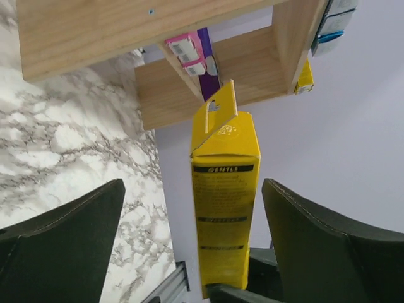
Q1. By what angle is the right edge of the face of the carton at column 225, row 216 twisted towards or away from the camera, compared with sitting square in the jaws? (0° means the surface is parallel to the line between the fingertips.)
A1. towards the camera by 1 deg

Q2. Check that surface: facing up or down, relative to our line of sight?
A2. down

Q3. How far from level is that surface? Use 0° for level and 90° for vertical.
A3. 90 deg

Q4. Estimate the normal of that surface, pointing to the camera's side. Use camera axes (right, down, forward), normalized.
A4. [-0.02, 0.61, -0.79]

